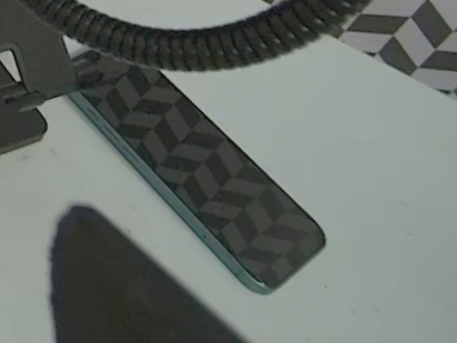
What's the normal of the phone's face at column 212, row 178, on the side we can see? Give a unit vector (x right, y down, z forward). x=0.49, y=-0.56, z=-0.67
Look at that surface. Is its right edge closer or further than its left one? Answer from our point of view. further
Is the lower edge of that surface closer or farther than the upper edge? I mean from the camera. closer
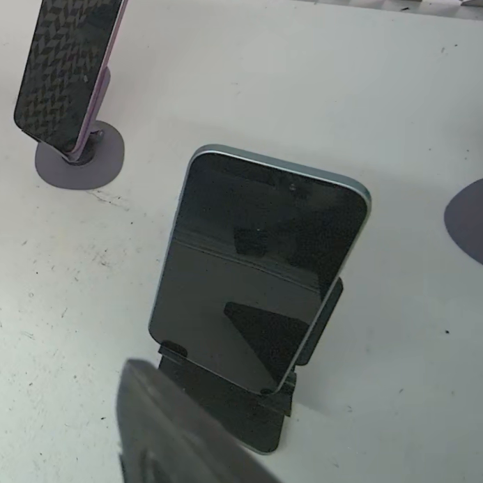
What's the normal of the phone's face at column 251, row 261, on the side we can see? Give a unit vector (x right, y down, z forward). x=-0.17, y=0.60, z=-0.78
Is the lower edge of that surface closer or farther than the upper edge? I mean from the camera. farther
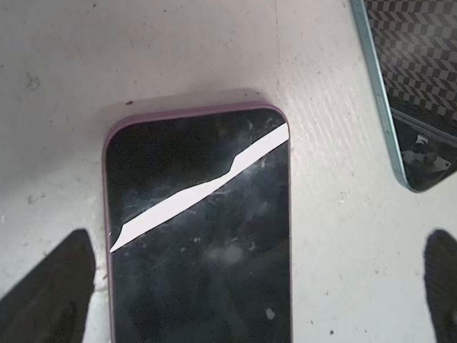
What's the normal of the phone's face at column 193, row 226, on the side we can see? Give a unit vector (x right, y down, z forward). x=0.28, y=0.34, z=-0.90
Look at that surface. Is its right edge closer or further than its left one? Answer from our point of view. further
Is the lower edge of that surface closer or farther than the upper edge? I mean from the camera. farther
